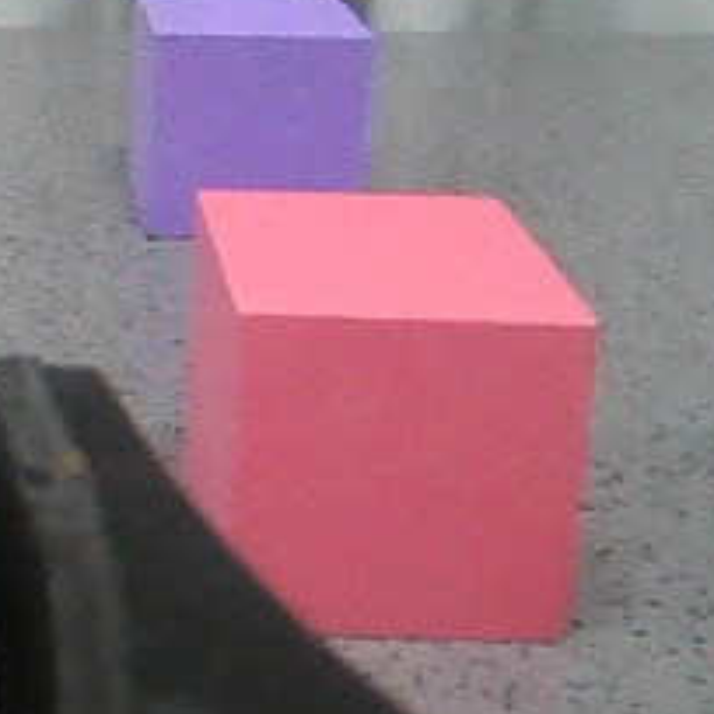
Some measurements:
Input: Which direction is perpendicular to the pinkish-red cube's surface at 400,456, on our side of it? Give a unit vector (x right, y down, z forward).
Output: [0.17, 0.44, -0.88]
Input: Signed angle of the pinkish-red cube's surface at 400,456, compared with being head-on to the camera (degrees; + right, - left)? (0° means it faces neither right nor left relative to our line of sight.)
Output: 12
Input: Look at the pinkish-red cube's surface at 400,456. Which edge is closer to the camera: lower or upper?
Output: upper
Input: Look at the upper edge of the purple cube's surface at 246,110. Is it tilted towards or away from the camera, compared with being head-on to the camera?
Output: towards
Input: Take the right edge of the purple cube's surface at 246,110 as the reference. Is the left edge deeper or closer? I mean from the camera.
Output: closer
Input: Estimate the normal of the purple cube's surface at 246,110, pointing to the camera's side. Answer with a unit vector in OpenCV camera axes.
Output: [0.23, 0.46, -0.86]
